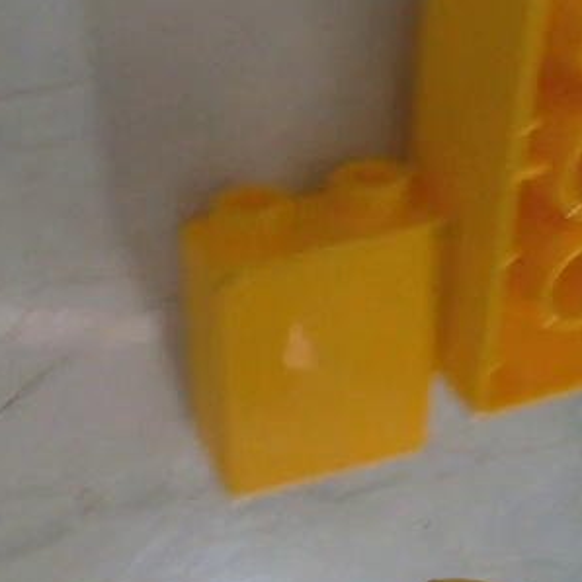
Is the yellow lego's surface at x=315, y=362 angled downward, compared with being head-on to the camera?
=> yes
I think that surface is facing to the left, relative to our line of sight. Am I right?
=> no
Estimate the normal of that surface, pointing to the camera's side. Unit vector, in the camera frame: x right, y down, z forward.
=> [0.36, 0.46, -0.81]
